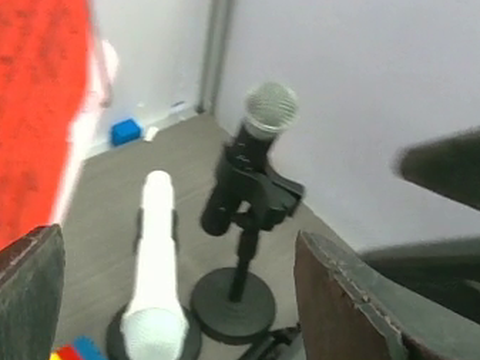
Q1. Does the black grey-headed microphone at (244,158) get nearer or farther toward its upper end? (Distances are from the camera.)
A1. Nearer

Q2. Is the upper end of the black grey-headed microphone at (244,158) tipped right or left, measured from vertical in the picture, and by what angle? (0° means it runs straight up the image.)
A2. 26° right

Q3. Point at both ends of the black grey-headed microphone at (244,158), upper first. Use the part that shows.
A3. (280,83) and (208,233)

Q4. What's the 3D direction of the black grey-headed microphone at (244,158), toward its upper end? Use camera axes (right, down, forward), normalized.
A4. (0.31, -0.62, -0.72)

